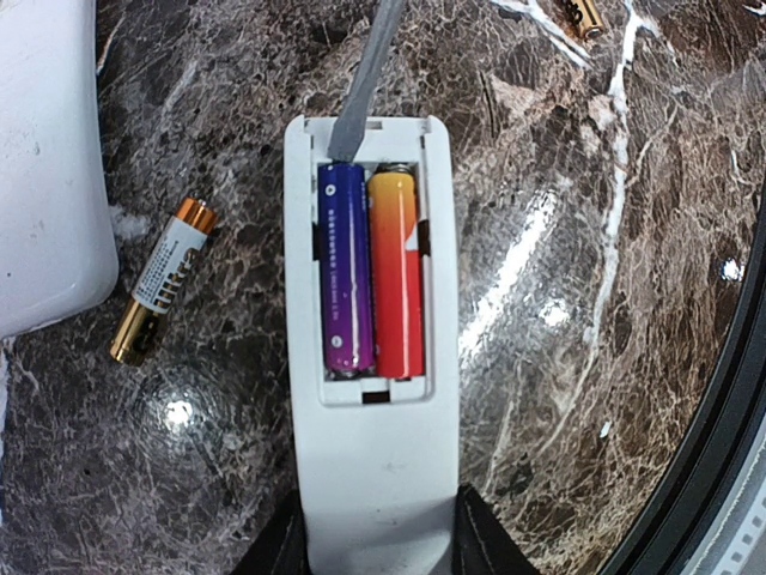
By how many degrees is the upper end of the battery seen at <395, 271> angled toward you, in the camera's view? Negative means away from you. -2
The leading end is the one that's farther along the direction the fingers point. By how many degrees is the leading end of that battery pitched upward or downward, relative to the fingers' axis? 66° up
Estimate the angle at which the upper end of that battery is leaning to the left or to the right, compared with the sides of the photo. 3° left
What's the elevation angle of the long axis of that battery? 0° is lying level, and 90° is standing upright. 1°
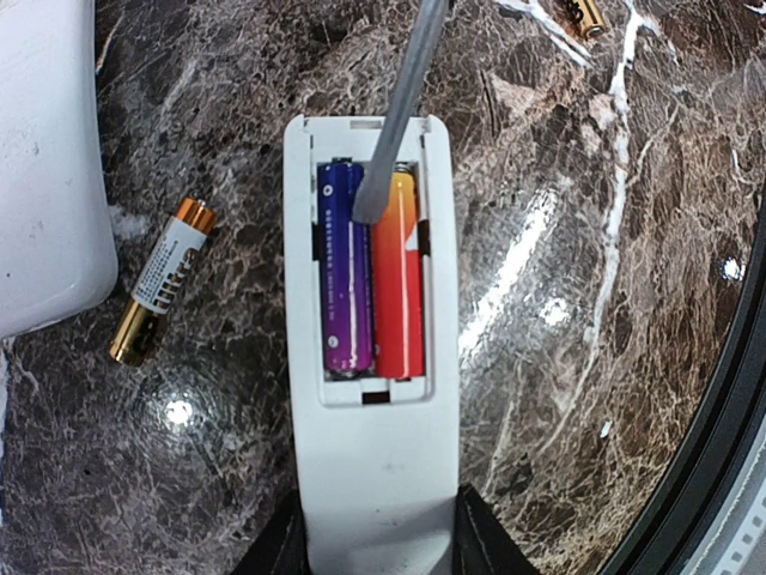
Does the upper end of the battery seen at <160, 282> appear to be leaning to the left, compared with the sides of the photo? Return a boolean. false
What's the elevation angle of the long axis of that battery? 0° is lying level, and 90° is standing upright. 3°
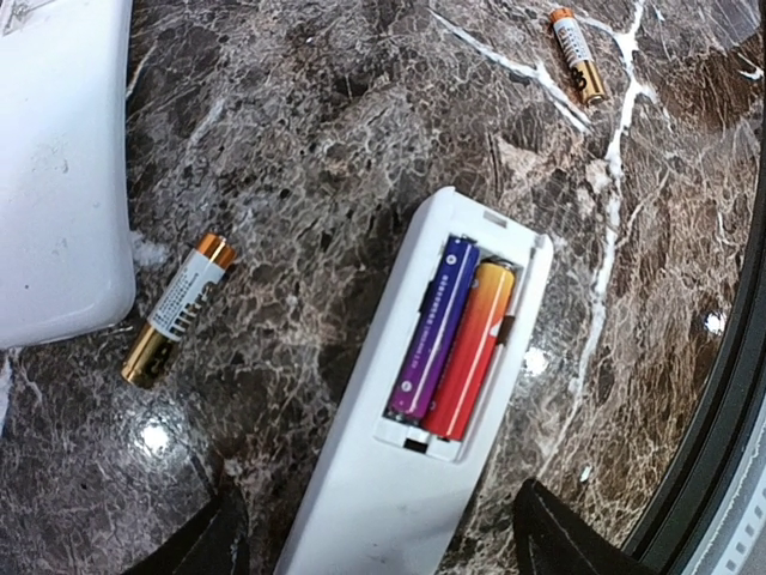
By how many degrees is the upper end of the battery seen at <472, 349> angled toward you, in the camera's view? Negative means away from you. -6
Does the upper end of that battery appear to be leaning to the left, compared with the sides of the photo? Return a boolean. false
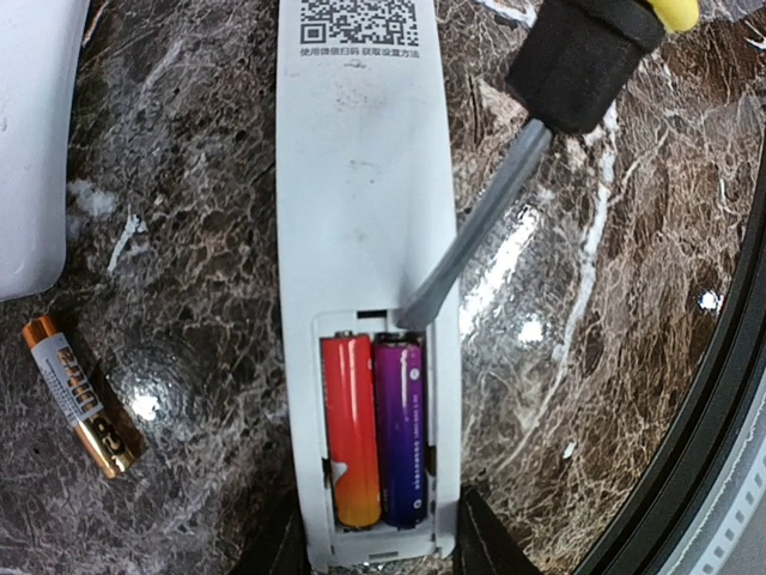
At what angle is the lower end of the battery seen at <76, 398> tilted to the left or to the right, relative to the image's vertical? 31° right
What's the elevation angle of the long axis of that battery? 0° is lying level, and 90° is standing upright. 1°
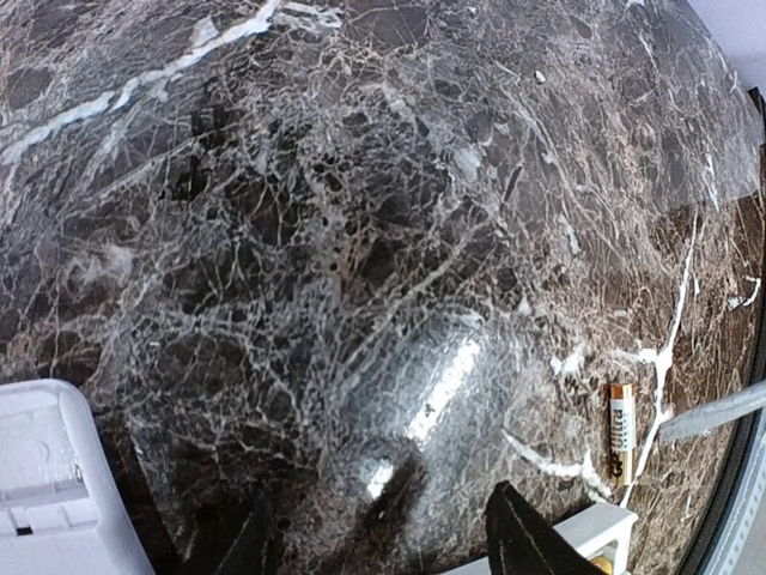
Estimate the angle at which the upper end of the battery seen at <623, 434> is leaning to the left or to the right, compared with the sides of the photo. 1° left
